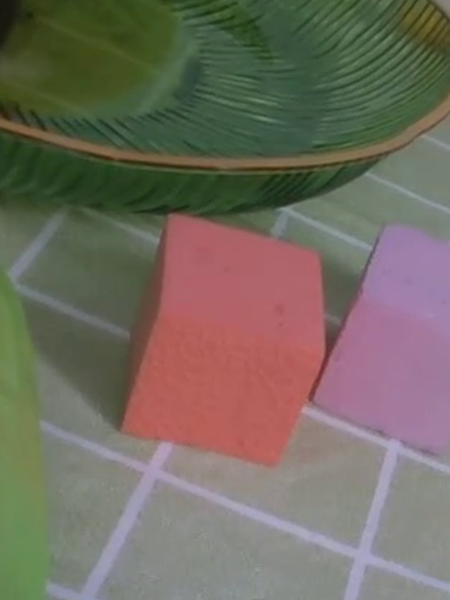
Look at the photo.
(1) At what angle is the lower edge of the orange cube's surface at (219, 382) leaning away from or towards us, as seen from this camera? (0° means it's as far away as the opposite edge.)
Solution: away from us by 39 deg
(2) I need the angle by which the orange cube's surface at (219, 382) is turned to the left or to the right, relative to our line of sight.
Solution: to the left by 4 deg
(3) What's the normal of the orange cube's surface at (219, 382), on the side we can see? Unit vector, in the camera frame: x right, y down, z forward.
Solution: [-0.06, 0.58, -0.81]
